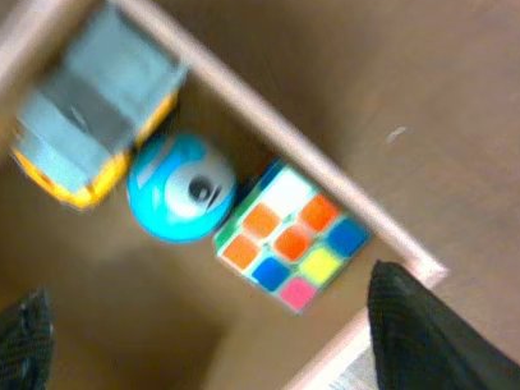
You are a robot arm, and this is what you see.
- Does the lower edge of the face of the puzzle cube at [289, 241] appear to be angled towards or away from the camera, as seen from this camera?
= Away
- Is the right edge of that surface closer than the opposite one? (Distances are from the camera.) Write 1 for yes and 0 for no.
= 0
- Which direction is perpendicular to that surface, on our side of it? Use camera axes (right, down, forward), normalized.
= x=0.12, y=0.22, z=-0.97
